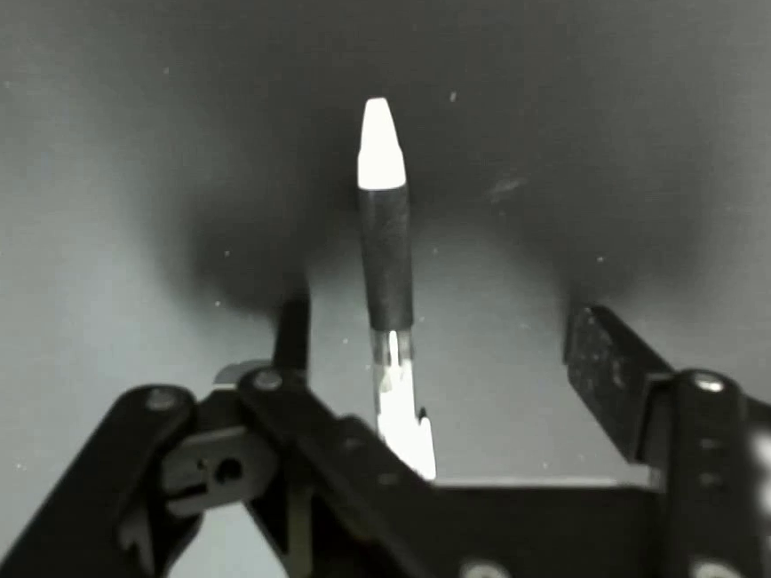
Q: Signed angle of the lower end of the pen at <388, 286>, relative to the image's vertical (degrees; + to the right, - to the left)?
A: 4
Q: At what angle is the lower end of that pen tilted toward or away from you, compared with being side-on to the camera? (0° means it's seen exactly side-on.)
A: away from me by 23 degrees
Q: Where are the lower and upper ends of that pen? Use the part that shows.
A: <402, 480> and <375, 98>
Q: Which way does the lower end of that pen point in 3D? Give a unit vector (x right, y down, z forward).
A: (0.06, 0.93, 0.36)
